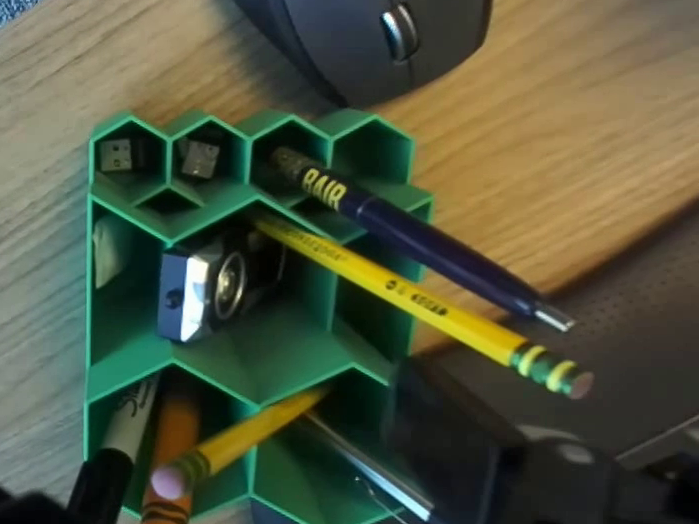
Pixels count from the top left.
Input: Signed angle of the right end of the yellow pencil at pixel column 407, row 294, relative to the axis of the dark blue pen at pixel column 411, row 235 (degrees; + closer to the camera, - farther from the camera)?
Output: 3
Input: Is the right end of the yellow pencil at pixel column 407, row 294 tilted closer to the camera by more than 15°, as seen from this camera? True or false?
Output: true
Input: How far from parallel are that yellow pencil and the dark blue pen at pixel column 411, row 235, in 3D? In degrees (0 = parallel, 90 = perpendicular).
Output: 6°
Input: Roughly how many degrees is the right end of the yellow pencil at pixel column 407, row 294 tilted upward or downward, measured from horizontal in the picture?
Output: down by 28°
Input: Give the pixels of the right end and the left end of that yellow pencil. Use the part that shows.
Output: column 589, row 390 and column 254, row 214
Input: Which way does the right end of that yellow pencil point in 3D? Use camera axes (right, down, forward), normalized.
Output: (0.64, 0.37, -0.67)
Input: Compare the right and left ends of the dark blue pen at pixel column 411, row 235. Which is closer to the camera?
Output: right
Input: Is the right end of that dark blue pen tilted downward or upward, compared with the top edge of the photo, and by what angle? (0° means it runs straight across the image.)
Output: down by 30°
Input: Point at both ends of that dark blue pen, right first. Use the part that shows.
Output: column 570, row 328 and column 272, row 154
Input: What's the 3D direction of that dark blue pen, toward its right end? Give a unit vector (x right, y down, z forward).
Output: (0.62, 0.46, -0.63)
